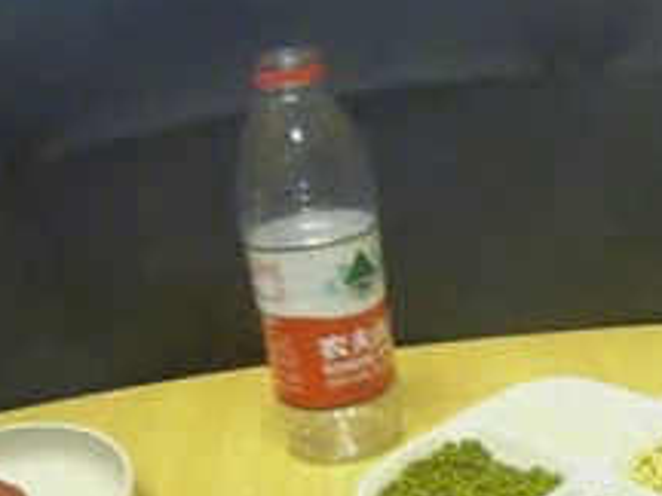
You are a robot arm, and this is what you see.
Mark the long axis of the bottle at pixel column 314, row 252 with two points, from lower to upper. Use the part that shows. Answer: column 341, row 460 and column 291, row 47
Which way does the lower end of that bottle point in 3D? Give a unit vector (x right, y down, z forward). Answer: x=0.11, y=0.99, z=0.13
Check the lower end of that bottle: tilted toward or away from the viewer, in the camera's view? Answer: away
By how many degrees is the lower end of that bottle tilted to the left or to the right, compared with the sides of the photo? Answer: right by 7°
